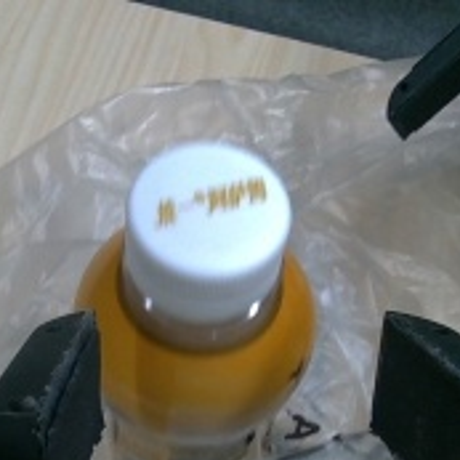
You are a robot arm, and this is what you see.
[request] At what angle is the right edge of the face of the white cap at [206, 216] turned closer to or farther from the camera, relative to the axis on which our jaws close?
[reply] 2° farther
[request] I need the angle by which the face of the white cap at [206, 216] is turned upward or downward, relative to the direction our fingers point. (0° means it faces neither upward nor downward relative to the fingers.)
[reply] 41° up
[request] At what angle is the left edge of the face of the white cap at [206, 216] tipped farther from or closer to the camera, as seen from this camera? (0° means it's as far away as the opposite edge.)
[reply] 5° closer
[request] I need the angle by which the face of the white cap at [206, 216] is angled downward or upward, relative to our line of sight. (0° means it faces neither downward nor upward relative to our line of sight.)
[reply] 32° up
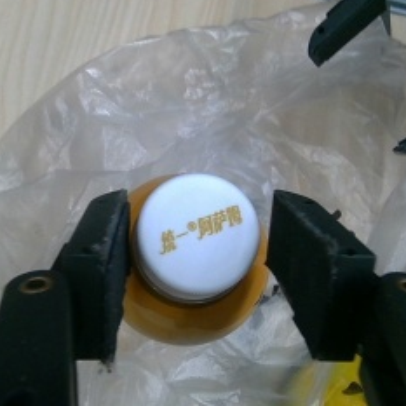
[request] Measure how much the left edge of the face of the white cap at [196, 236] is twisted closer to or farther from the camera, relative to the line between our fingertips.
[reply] 4° closer
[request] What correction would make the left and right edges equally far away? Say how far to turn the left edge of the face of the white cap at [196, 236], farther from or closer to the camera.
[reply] turn it 9° farther from the camera
